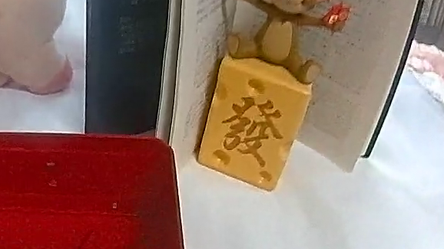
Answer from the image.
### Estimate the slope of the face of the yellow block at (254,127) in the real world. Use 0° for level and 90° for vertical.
85°

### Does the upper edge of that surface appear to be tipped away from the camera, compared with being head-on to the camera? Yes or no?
no

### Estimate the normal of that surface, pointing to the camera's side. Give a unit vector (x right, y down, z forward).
x=-0.23, y=0.47, z=-0.85

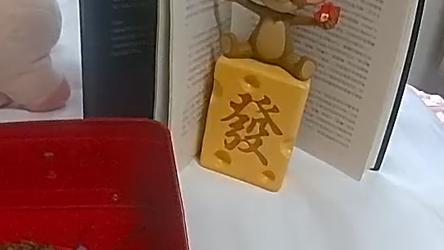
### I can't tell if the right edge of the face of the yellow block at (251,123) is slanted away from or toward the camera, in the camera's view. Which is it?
toward

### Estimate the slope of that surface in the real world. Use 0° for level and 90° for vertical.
84°

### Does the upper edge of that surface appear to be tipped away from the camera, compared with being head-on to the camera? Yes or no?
no

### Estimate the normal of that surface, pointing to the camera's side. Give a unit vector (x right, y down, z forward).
x=-0.23, y=0.35, z=-0.91

